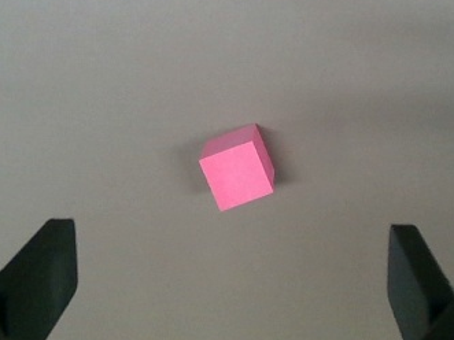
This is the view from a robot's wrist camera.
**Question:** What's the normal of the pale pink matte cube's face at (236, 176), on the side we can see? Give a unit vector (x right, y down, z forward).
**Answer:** (-0.12, 0.35, -0.93)

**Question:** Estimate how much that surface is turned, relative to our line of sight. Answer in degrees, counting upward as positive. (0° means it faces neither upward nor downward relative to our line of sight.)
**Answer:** -22

